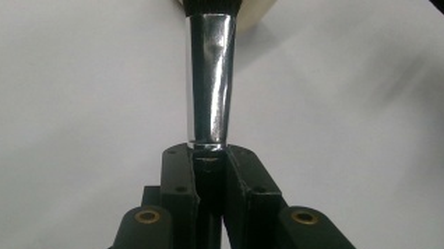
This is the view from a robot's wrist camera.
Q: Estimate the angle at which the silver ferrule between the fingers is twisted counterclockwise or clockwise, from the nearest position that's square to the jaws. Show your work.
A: Ends: upper (212, 14); lower (207, 149)
Axis, lower to upper (right, down, forward): [0.04, -0.99, -0.15]
Fingers: [-0.14, -0.16, 0.98]
Result: 0°
